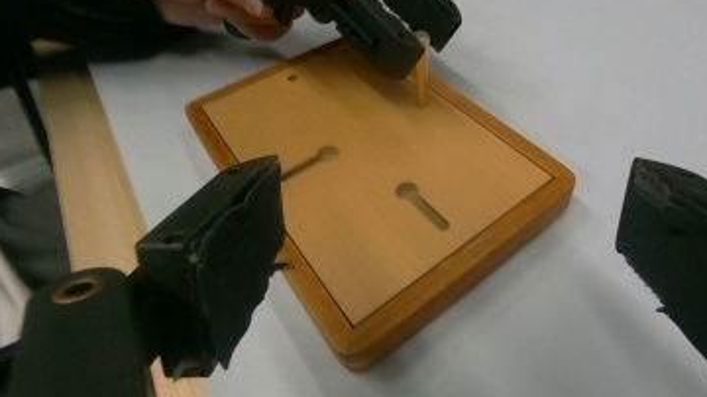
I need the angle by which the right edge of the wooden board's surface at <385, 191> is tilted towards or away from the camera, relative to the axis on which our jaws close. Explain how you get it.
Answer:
Normal (right, down, forward): [-0.15, -0.62, -0.77]
Line between the fingertips: [0.99, 0.01, -0.12]
Result: 4 degrees towards the camera
